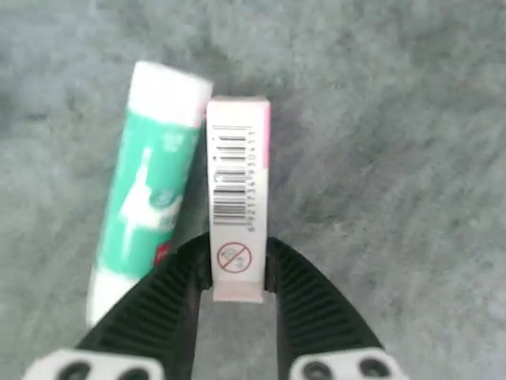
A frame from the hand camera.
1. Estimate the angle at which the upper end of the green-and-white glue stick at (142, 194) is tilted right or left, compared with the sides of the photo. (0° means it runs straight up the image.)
right by 15 deg
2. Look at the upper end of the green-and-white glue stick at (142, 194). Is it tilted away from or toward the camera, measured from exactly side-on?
toward
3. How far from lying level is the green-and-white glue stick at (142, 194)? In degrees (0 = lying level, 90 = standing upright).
2 deg
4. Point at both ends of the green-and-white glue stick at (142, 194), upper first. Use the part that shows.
(176, 69) and (106, 327)
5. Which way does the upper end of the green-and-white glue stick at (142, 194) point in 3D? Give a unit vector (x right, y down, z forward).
[0.32, -0.91, -0.26]
